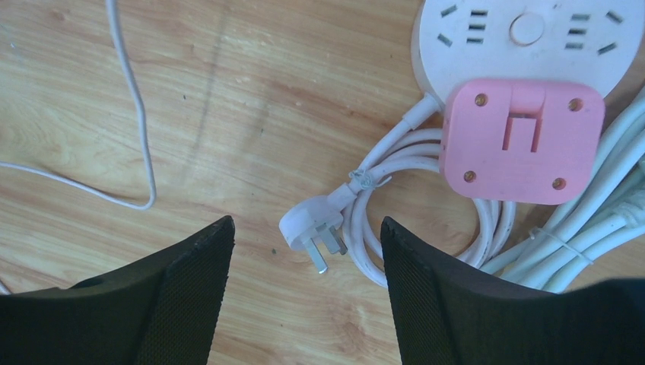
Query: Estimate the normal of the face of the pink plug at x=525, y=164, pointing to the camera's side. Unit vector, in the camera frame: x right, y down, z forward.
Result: x=-0.14, y=0.18, z=-0.97
